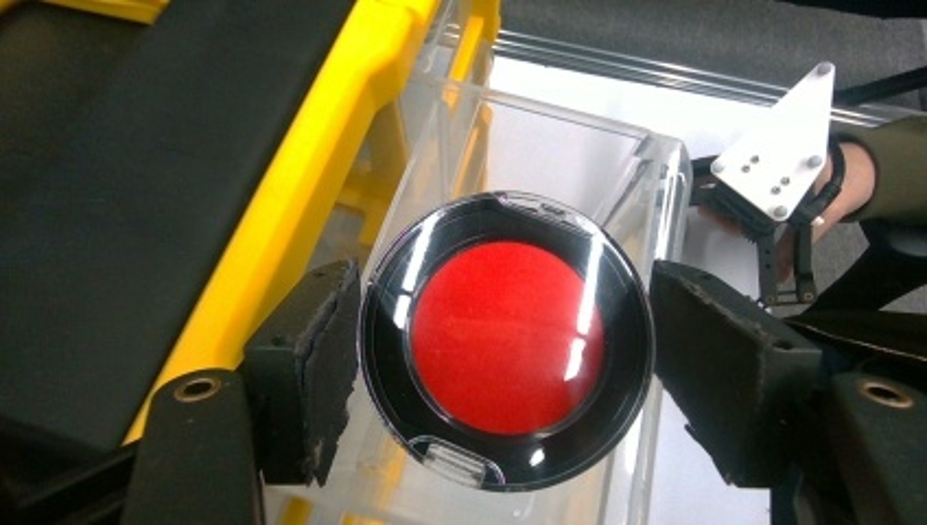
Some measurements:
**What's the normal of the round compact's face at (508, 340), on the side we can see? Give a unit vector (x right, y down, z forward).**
[-0.01, -0.24, -0.97]

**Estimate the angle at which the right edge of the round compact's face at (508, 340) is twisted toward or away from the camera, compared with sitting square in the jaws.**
0 degrees

